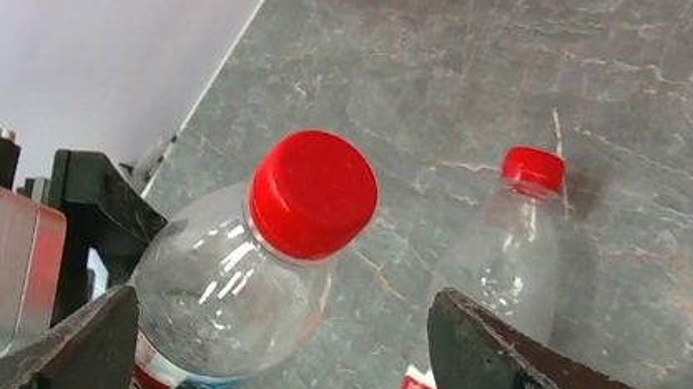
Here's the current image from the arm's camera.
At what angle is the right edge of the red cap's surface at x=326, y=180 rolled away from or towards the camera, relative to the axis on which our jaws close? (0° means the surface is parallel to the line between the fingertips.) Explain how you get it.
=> Normal (right, down, forward): [0.38, -0.46, -0.80]
Line between the fingertips: [1.00, -0.01, 0.10]
Result: 18 degrees away from the camera.
